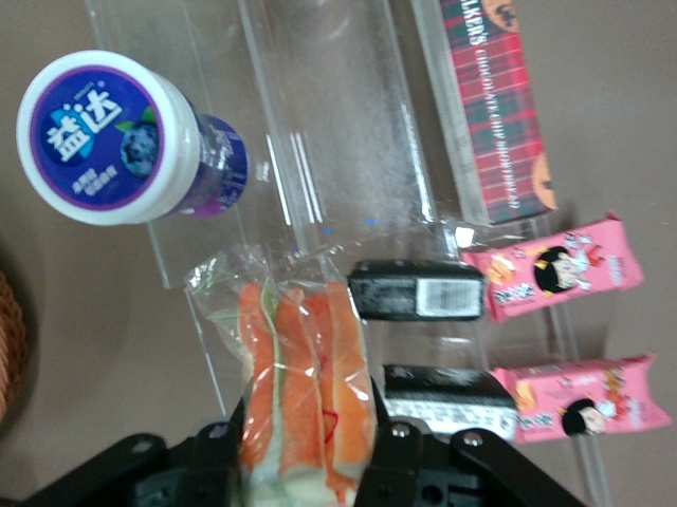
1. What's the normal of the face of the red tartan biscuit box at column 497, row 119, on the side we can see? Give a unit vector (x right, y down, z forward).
[-0.15, 0.12, -0.98]
